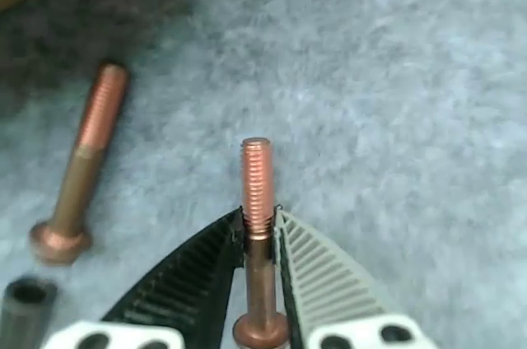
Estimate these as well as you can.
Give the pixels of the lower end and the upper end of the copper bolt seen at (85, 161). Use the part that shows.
(53, 264) and (115, 65)
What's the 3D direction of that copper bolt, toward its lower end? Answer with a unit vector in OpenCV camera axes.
[-0.42, 0.84, 0.34]
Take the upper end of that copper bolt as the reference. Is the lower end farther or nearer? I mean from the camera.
farther
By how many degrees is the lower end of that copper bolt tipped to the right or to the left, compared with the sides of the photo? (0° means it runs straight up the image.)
to the left by 17°
